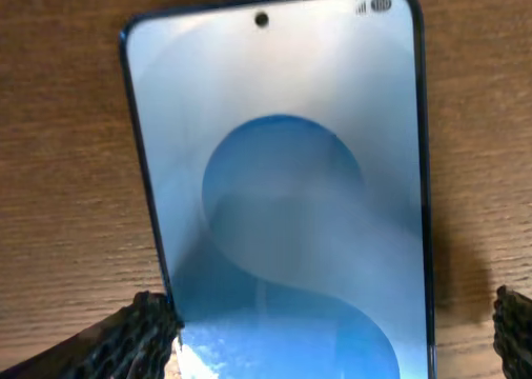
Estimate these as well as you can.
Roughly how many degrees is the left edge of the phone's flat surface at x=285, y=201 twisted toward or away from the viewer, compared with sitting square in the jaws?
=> Away from the viewer by 2 degrees.
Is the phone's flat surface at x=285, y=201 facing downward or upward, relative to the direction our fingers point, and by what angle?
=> Upward by 17 degrees.
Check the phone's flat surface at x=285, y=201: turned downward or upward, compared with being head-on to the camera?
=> Downward.
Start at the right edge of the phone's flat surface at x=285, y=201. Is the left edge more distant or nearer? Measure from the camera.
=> More distant.
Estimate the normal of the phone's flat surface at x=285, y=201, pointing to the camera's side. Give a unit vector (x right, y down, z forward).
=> (-0.23, 0.15, -0.96)
